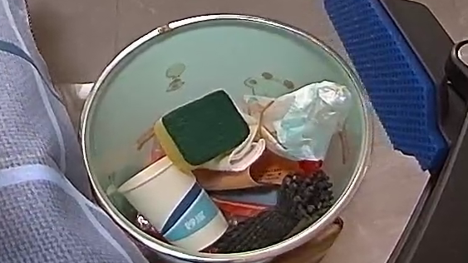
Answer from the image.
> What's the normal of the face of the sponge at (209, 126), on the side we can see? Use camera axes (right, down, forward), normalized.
[0.31, -0.19, -0.93]
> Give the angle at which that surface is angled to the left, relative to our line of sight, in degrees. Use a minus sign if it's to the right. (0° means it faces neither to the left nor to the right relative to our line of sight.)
-16
